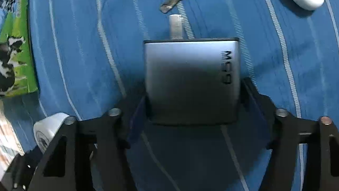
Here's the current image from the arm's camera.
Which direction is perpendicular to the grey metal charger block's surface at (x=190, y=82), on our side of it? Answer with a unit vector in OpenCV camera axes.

[-0.18, 0.26, -0.95]

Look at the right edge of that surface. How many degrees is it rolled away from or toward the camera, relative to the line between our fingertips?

1 degree toward the camera.

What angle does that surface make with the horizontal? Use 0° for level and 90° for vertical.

5 degrees.

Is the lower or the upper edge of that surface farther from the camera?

The lower edge.

